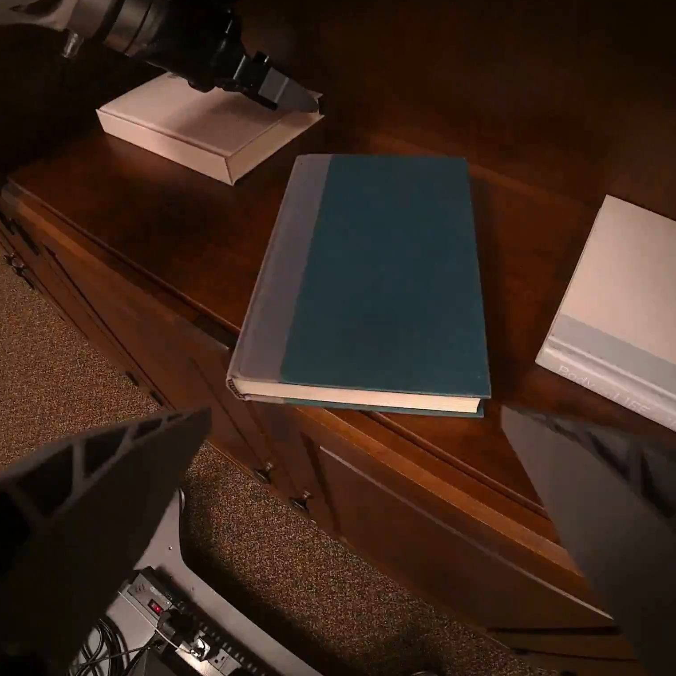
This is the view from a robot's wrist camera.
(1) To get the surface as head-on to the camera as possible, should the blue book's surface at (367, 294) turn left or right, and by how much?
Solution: turn it 2° right
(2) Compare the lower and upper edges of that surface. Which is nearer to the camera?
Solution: the lower edge
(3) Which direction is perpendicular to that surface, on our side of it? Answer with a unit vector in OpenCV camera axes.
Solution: (-0.08, -0.55, -0.83)
